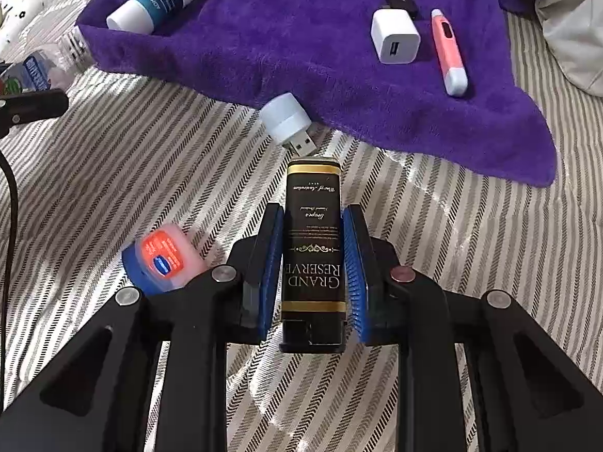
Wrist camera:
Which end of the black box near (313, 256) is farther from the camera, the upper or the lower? The upper end.
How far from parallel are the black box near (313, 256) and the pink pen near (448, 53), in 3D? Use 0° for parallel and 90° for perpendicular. 6°.
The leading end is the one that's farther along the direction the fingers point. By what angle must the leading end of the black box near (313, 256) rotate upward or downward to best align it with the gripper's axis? Turn it 43° downward.
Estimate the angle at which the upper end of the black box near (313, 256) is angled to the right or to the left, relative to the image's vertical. 0°.
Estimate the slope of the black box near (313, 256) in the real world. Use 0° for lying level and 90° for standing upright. 2°.
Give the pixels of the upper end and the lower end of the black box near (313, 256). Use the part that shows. (313, 157) and (313, 354)
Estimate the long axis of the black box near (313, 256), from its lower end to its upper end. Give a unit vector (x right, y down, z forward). (0.01, -0.96, 0.26)
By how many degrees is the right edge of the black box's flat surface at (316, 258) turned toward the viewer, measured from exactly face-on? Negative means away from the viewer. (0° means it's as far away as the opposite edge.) 0
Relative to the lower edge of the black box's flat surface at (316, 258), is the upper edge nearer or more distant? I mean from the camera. More distant.
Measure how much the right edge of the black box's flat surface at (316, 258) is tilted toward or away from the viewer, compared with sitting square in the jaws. 1° toward the viewer.
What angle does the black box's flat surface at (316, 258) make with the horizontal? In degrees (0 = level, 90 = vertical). 2°.
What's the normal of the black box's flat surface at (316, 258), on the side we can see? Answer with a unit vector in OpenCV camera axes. (-0.05, -0.26, -0.96)
